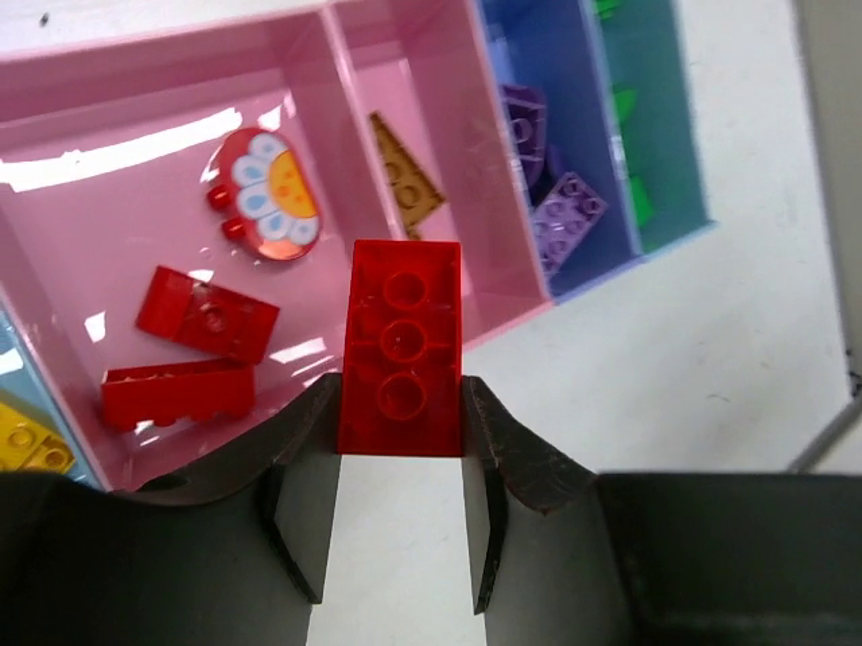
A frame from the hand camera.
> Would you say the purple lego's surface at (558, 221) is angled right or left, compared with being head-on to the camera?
Right.
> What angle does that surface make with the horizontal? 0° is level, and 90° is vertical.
16°.
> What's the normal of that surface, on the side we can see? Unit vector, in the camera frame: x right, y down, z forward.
x=0.25, y=0.03, z=-0.97
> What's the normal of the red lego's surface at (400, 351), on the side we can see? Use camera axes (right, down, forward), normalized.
x=0.04, y=-0.40, z=-0.91
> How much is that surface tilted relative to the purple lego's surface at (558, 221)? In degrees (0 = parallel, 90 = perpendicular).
28°.
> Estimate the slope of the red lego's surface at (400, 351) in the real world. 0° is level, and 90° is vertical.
39°.
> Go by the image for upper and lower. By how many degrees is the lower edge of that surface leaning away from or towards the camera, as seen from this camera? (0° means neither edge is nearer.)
21° towards.
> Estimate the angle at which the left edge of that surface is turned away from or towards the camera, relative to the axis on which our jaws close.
2° towards.
